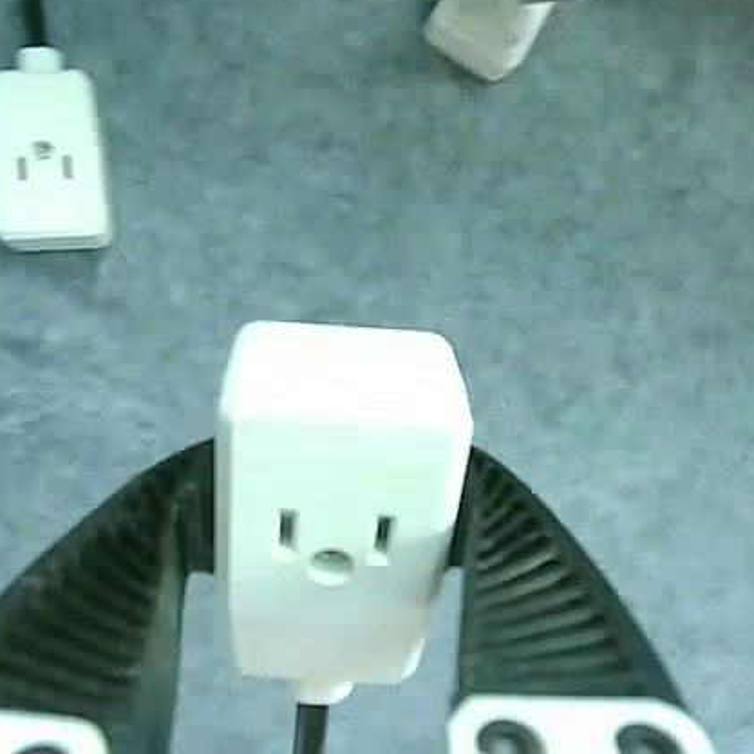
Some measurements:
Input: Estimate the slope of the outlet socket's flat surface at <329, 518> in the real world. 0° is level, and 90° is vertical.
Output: 24 degrees
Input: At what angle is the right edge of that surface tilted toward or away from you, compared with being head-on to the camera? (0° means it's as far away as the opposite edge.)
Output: Away by 5 degrees
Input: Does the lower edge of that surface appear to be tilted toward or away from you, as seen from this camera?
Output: Away
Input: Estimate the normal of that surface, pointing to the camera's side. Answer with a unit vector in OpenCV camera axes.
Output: [0.12, 0.50, -0.86]
